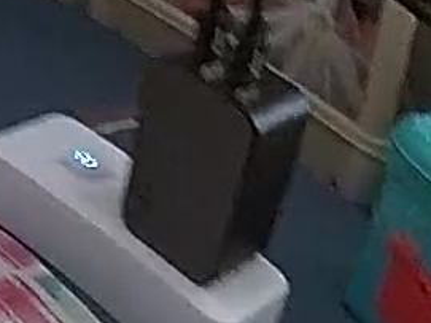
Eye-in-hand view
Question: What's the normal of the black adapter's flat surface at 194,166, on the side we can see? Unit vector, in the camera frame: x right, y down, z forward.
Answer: (-0.51, 0.29, -0.81)

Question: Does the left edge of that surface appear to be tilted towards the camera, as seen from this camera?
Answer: No.

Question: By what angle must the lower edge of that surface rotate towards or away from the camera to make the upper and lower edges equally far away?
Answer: Turn it towards the camera by 20°.

